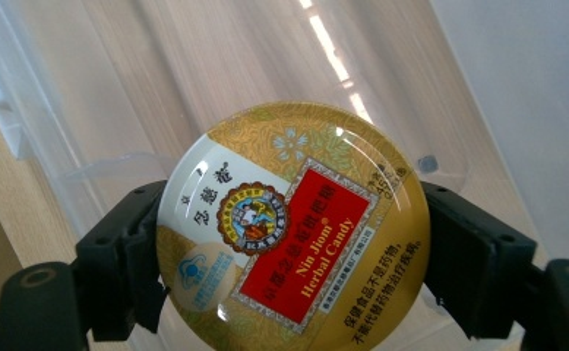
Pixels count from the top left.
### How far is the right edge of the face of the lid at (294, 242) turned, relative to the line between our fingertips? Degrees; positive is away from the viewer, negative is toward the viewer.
-1

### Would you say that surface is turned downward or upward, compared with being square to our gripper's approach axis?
up

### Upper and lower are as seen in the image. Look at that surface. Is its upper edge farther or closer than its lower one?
closer

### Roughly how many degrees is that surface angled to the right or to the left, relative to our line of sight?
right by 6°

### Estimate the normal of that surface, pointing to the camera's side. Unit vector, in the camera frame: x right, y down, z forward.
[0.07, 0.07, -0.99]

